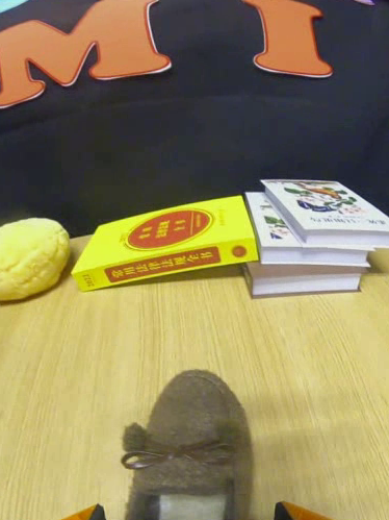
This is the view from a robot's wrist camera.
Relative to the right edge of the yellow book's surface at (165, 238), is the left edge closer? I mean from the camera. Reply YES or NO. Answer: NO
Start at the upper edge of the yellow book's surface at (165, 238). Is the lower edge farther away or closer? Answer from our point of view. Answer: Closer.
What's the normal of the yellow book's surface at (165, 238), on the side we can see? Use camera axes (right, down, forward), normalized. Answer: [-0.25, -0.81, -0.52]
